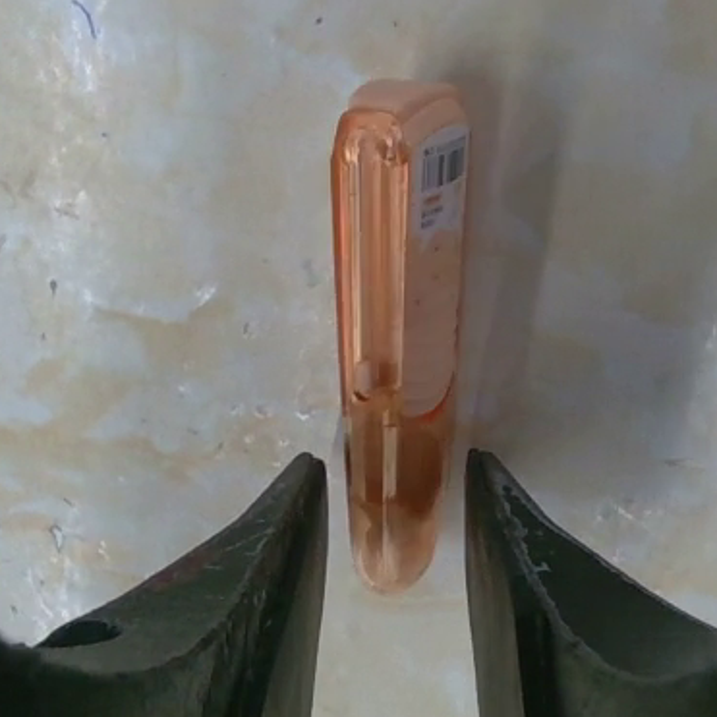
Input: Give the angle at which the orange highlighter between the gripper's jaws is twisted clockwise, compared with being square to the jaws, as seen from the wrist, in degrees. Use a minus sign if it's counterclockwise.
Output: 0
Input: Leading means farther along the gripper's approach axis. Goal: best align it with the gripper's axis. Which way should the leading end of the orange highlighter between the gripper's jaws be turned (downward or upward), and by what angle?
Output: Turn it 70° down.
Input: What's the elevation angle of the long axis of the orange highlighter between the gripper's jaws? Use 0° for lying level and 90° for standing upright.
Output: 8°.
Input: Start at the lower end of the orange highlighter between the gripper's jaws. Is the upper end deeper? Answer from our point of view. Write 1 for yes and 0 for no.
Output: 0
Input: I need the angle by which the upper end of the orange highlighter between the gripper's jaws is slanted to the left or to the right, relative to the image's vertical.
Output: 0°.
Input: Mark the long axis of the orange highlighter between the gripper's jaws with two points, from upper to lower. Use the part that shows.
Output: 403,80 and 399,592
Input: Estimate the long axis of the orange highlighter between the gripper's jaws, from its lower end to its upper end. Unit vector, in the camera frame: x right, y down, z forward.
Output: [-0.02, -0.86, -0.51]
